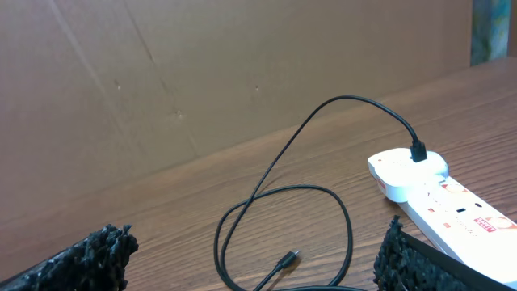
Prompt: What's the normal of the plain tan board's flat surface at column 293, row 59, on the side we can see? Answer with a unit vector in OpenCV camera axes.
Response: (0.03, 0.42, -0.91)

